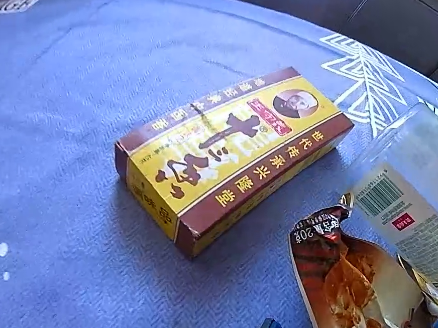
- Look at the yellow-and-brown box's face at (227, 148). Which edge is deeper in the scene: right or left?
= Right.
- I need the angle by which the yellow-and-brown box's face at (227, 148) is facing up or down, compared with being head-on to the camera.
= 41° up.
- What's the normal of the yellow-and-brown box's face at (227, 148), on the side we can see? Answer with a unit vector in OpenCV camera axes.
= (0.19, -0.60, -0.78)
